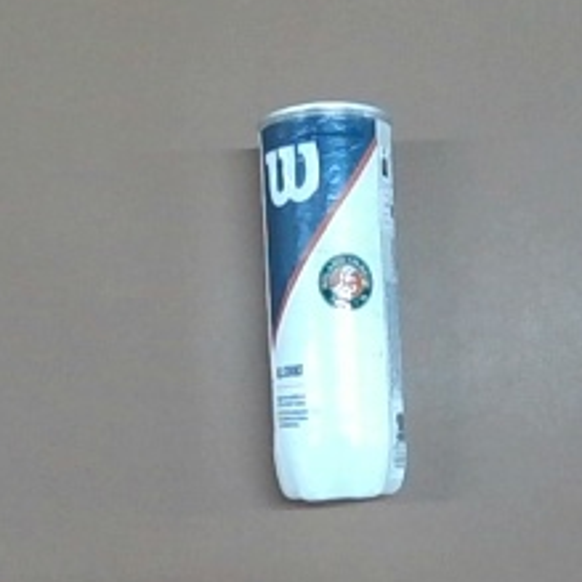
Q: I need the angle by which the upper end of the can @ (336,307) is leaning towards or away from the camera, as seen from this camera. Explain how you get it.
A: Ends: upper (326,103); lower (345,499)
Axis, lower to upper (right, down, forward): (-0.04, -0.99, 0.14)
Result: 7° away
